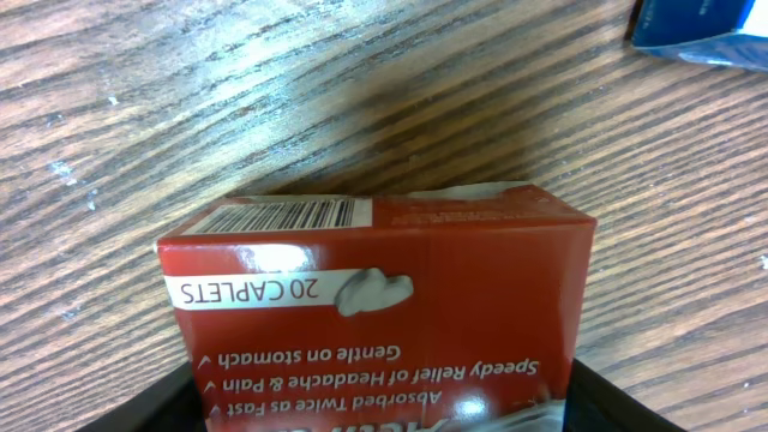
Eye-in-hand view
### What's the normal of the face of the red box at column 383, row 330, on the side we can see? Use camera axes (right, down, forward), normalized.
(0.04, 0.28, -0.96)

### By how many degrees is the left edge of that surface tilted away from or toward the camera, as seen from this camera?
3° toward

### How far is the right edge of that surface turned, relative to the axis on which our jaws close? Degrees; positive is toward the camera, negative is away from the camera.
-2

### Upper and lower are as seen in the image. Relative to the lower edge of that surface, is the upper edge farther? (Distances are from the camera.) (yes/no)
no

